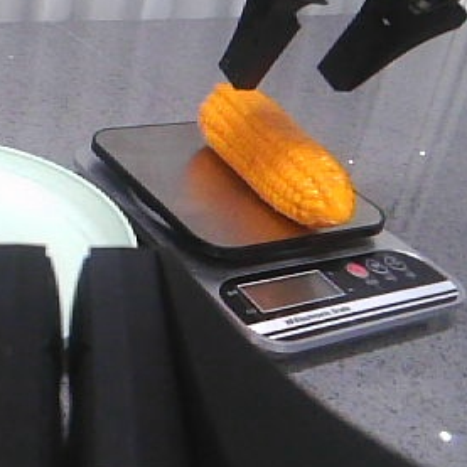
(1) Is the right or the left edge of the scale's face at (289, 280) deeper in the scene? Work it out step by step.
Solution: Normal (right, down, forward): x=0.26, y=-0.81, z=-0.52
Result: right
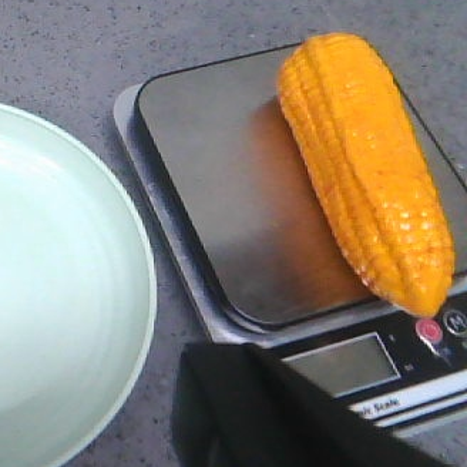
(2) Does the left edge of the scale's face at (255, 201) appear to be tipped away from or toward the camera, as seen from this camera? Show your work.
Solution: Normal (right, down, forward): x=0.30, y=-0.45, z=-0.84
Result: toward
